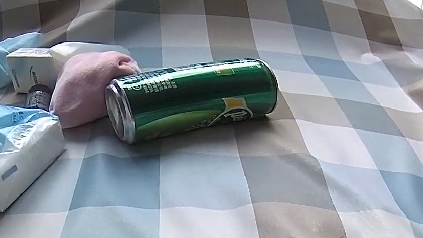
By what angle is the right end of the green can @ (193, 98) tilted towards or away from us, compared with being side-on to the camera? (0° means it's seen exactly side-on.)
Away by 26 deg

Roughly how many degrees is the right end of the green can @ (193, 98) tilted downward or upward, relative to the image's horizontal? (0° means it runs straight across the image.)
Up by 10 deg

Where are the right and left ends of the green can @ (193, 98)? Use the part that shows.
(277, 85) and (109, 116)

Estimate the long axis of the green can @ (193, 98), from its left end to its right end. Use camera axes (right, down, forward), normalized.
x=0.87, y=-0.20, z=0.45

